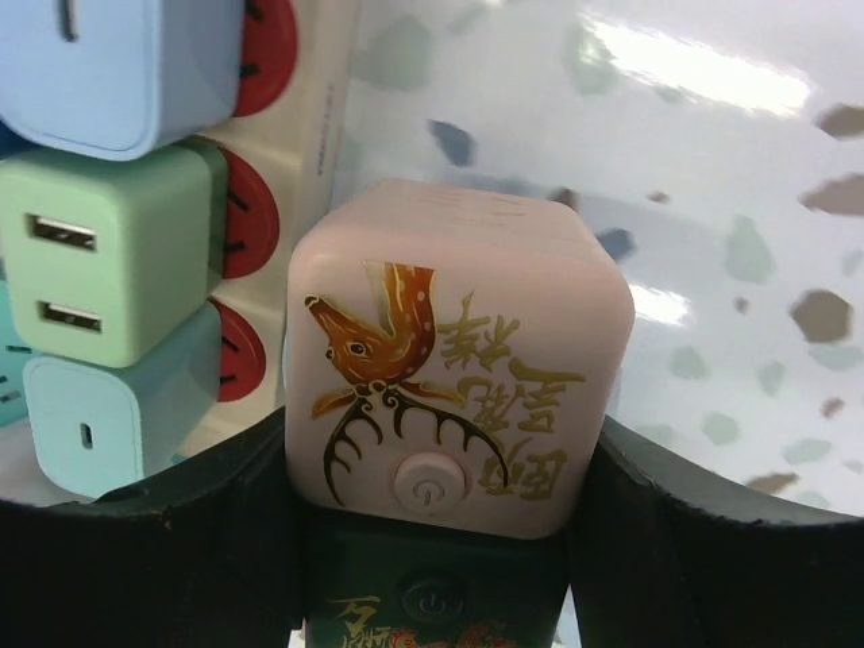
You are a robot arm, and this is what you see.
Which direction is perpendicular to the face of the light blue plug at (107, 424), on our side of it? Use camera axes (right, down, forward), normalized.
[-0.10, 0.46, -0.88]

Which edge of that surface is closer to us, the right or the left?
Right.

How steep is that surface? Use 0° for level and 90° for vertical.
3°.

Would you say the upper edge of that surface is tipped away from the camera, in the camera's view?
No.

